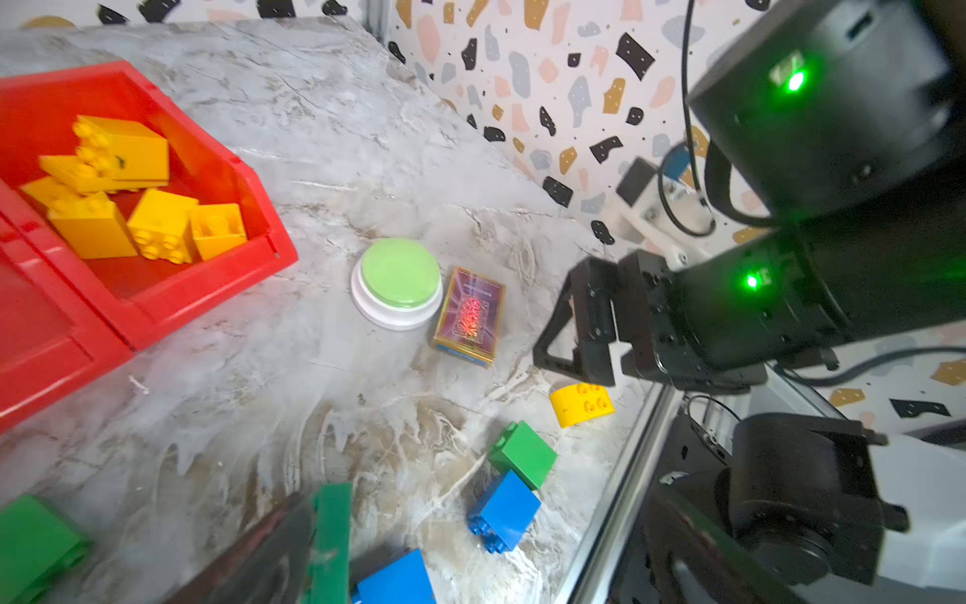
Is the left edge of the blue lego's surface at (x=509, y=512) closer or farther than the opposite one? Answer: Closer.
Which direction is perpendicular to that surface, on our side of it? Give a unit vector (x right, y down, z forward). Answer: [0.35, -0.53, -0.77]
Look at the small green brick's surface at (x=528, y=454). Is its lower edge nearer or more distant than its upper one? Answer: Nearer.
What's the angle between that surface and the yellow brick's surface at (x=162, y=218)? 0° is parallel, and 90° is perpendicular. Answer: 4°.
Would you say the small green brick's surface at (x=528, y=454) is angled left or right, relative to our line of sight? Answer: Right.
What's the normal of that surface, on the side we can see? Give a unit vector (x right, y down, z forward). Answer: [0.34, -0.55, -0.76]
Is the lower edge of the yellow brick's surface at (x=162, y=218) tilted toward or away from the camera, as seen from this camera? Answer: Toward the camera.
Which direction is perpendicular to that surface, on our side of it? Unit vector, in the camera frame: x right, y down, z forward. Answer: [0.40, -0.54, -0.73]
